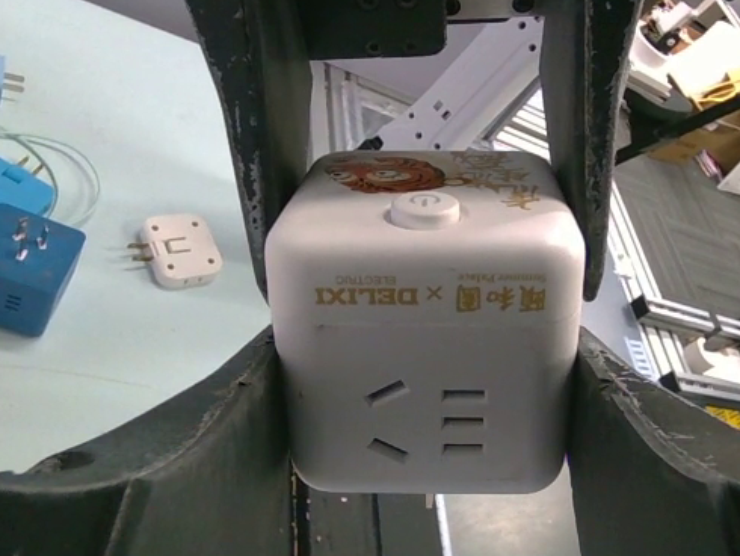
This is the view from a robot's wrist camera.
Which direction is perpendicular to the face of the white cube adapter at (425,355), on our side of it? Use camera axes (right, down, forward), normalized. [-0.11, 0.40, -0.91]
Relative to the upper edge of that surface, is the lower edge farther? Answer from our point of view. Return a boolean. true
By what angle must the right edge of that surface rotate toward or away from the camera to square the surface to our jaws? turn it away from the camera by 1°
